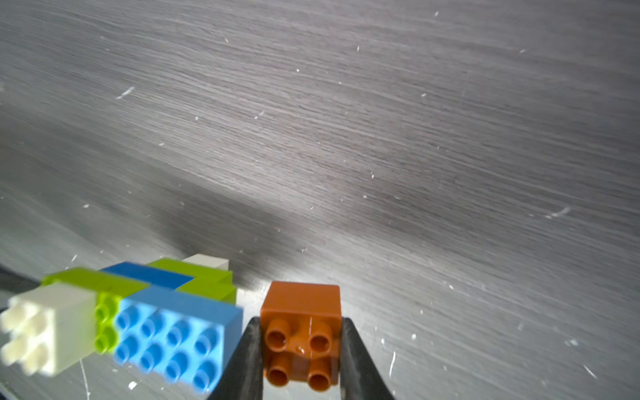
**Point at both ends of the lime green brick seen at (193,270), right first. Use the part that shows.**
(233,278) and (149,261)

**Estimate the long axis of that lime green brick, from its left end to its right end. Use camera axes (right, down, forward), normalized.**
[0.98, 0.13, -0.12]

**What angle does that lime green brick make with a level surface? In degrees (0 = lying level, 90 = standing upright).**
6 deg

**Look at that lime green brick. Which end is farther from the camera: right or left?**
the left end

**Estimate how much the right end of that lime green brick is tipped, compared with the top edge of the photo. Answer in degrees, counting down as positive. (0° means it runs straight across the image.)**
12

